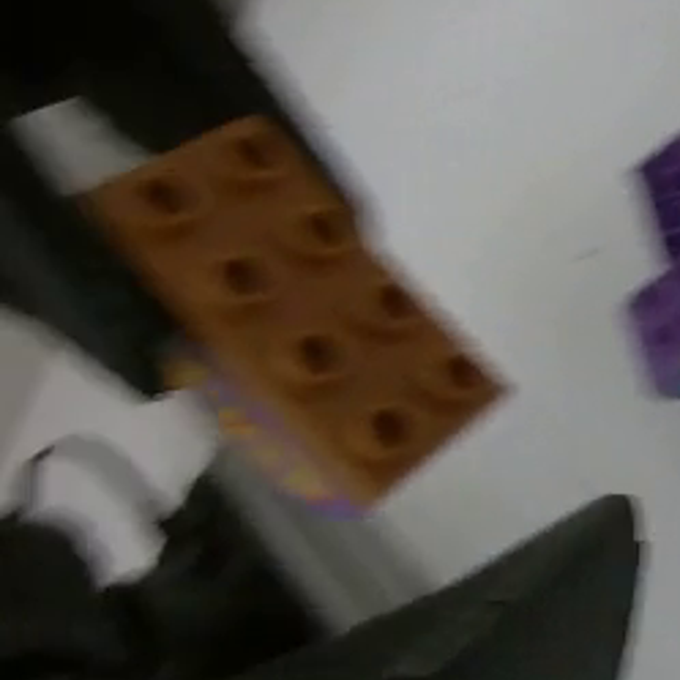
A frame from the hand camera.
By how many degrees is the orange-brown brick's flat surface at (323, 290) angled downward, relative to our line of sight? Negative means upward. -25
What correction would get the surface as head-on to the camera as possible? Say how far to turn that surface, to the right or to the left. turn it 13 degrees to the left
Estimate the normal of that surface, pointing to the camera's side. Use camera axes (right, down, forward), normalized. (0.21, -0.38, -0.90)
